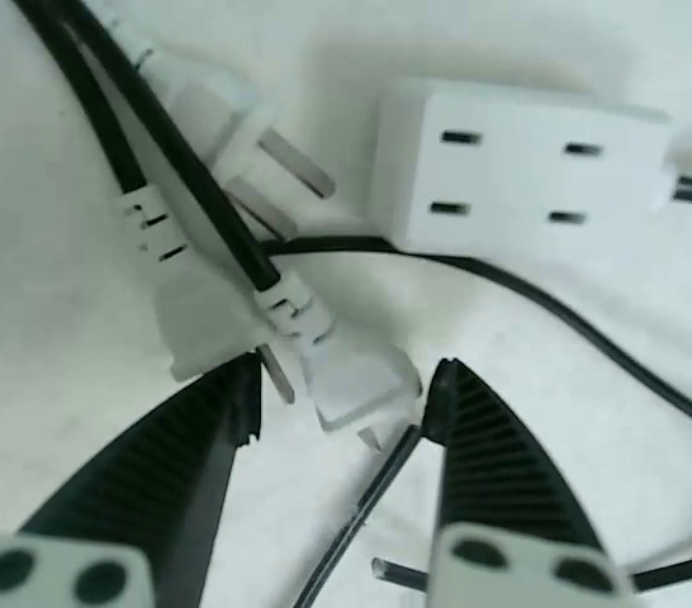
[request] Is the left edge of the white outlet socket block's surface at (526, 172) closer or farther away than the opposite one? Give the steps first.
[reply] Normal (right, down, forward): (0.16, 0.37, -0.91)
Result: Closer.
